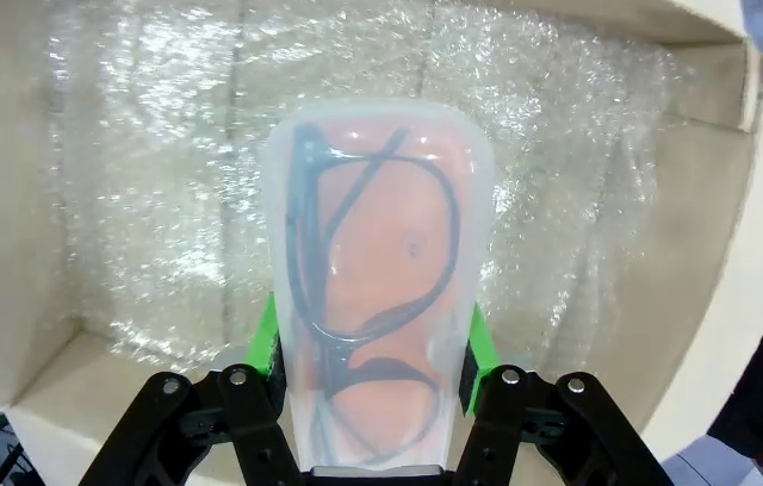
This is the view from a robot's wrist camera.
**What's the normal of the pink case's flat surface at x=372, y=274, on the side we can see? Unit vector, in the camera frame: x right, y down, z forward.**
x=0.05, y=0.29, z=-0.96

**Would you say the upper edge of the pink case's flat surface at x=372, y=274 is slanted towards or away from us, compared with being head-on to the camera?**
Towards.

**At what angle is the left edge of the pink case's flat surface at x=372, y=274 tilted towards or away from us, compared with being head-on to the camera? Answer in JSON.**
{"direction": "towards", "degrees": 2}

